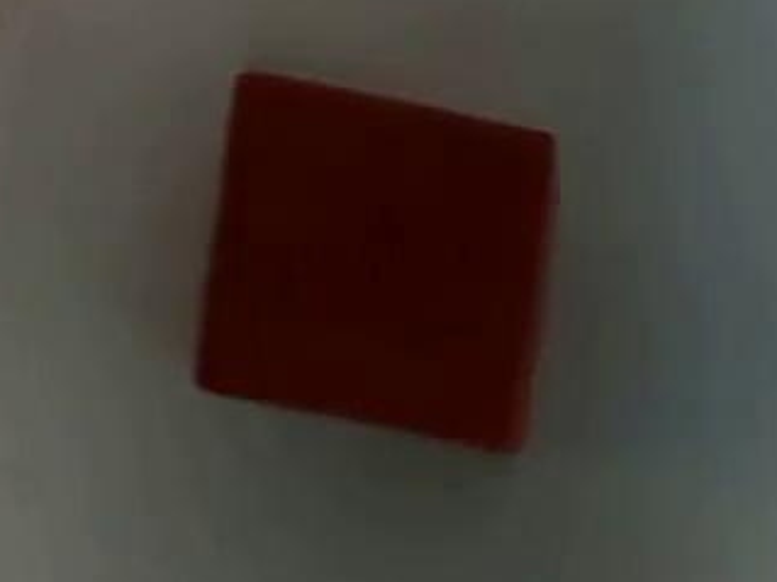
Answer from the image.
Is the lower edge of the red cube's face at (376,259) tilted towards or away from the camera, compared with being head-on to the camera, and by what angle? 7° towards
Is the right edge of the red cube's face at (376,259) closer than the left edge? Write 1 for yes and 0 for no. 1
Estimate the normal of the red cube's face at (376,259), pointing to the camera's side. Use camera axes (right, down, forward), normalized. (-0.16, -0.10, -0.98)
